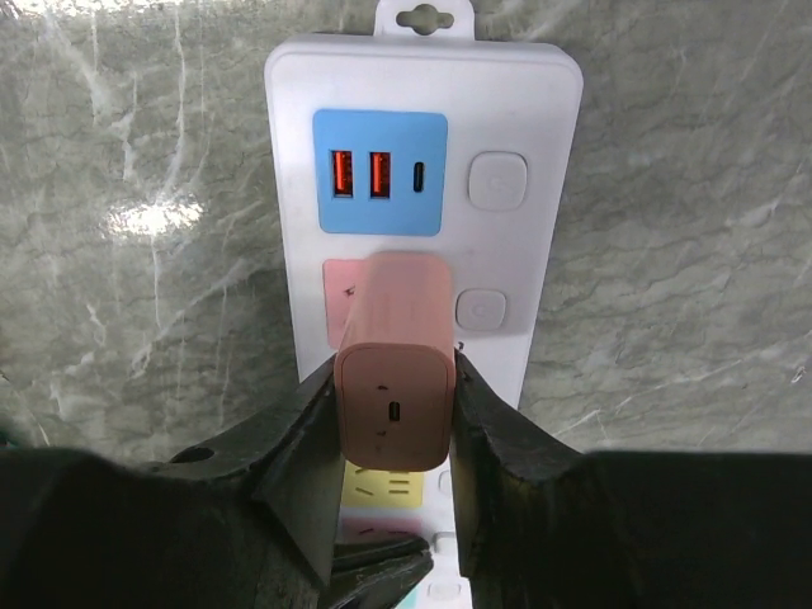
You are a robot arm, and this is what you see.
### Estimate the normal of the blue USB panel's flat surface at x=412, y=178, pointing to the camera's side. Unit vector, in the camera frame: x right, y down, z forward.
[-0.03, 0.53, -0.84]

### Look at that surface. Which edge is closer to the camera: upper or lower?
The upper edge

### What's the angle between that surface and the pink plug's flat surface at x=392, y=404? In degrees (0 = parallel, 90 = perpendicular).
6°

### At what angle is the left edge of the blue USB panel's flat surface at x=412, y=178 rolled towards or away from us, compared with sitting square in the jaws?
0°

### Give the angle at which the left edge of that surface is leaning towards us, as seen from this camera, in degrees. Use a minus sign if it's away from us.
-1

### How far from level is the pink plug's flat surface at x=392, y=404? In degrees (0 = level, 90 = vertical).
7°

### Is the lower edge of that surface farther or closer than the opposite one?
Farther

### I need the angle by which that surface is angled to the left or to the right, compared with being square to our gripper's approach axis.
1° to the left

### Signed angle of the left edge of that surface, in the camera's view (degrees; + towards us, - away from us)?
-4

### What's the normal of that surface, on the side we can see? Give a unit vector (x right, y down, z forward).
[-0.04, 0.44, -0.90]

